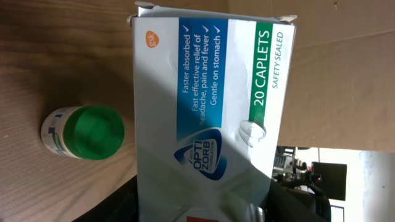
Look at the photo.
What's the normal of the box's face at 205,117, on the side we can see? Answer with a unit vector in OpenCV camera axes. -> [-0.01, 0.20, -0.98]
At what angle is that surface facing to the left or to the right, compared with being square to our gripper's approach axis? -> 0 degrees
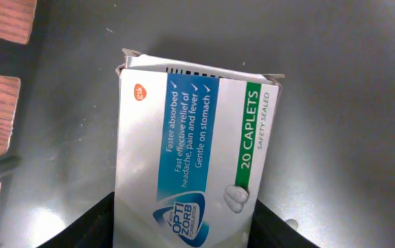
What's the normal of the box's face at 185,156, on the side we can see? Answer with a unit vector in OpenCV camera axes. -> [0.05, 0.08, -1.00]
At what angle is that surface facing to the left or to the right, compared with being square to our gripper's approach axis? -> Left by 3 degrees
